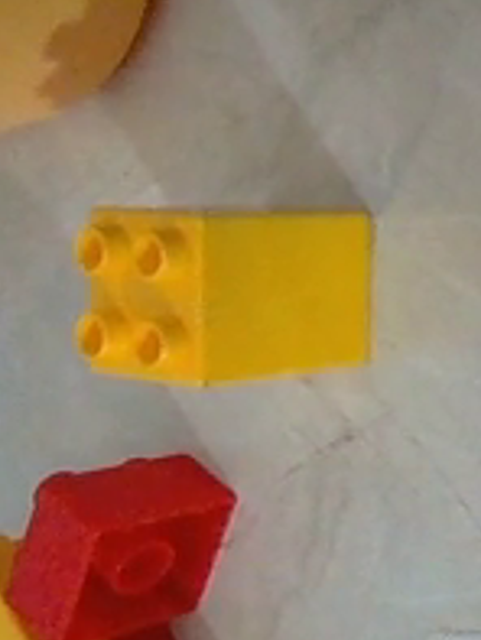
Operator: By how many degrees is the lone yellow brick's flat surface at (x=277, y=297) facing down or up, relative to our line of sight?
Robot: 7 deg down
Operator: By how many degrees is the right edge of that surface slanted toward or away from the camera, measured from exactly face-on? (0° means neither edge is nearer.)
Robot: 40 deg away
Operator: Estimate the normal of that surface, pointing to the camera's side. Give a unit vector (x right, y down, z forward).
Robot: x=0.62, y=0.10, z=-0.78
